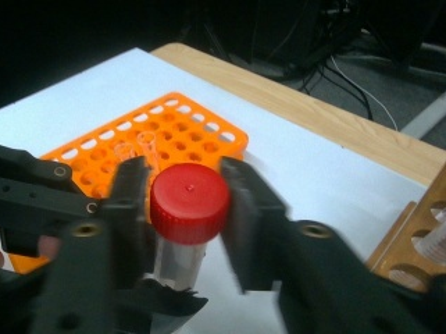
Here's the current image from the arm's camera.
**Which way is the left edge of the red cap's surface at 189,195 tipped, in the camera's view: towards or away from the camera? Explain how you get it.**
Normal (right, down, forward): [0.20, -0.71, -0.68]
Result: Towards the camera

